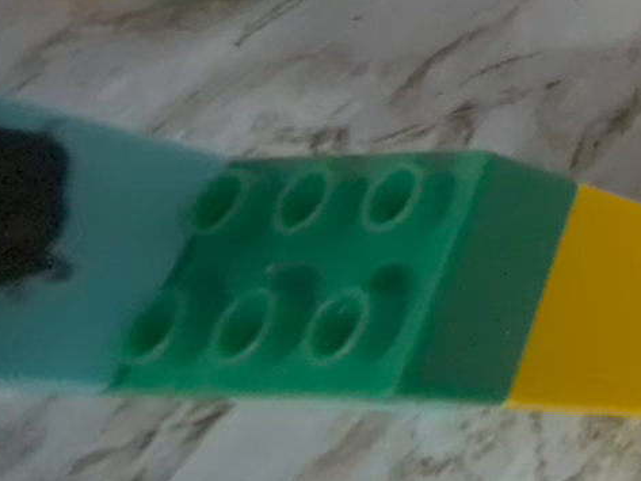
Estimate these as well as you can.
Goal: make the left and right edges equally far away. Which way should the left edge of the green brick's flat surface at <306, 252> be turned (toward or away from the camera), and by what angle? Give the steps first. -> Normal (right, down, forward): (-0.74, -0.16, -0.65)
Result: turn it 49° toward the camera
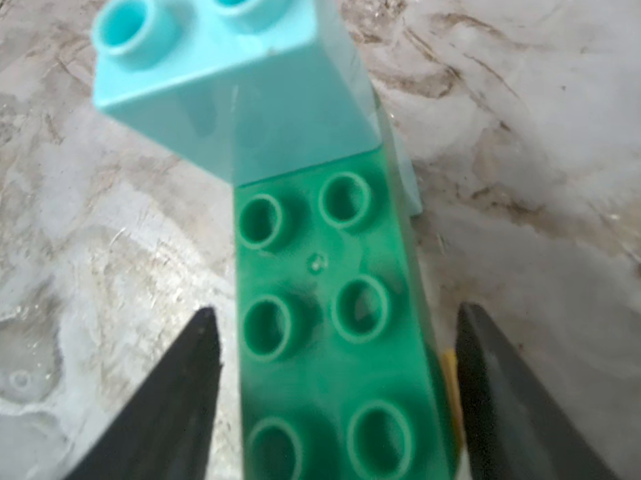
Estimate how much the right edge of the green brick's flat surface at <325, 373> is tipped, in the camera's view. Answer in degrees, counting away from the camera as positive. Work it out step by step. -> Normal (right, down, forward): (-0.34, -0.10, -0.93)
Result: -20
